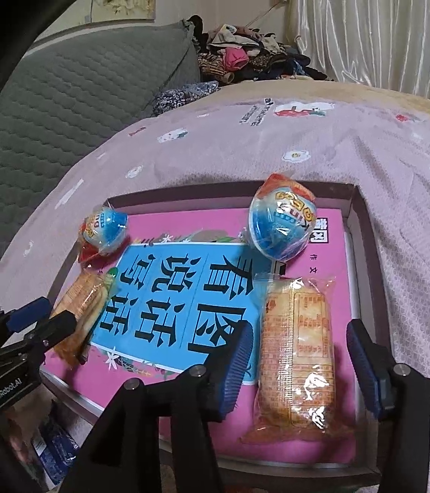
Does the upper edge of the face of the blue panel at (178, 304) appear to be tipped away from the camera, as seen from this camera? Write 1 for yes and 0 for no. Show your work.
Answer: Normal (right, down, forward): [-0.28, -0.67, -0.69]
Result: 1
